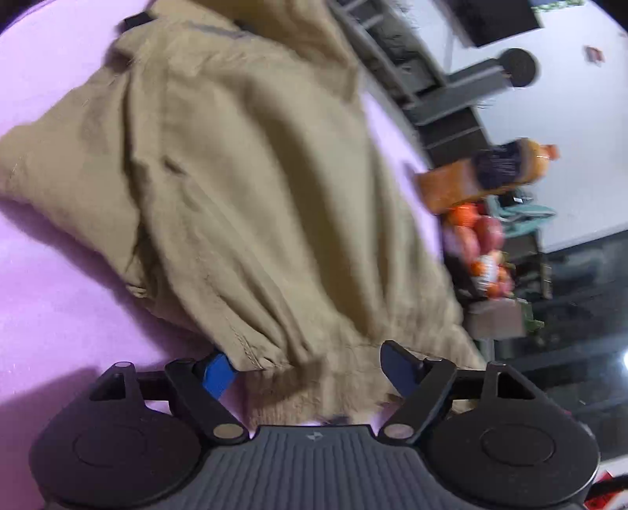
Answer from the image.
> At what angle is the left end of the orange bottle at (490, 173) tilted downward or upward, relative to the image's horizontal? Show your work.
Ends: left (422, 199); right (558, 150)
Result: downward by 20 degrees
